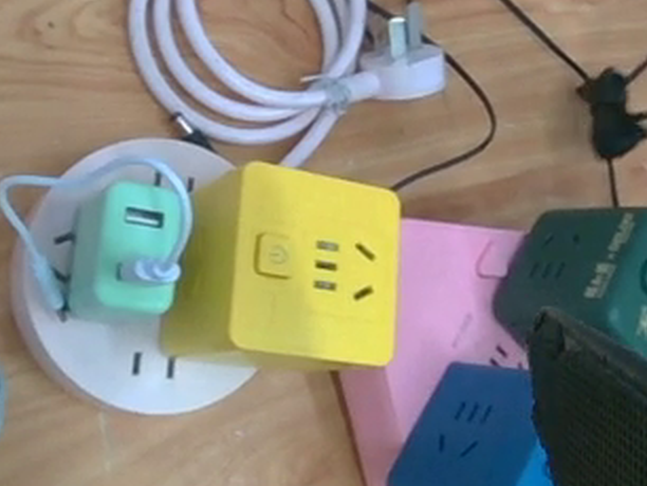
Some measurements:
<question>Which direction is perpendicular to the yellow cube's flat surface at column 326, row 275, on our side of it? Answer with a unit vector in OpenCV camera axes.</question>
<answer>x=0.50, y=-0.14, z=-0.86</answer>
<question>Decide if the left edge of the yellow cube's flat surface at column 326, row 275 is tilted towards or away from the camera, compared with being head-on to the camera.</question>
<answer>towards the camera</answer>
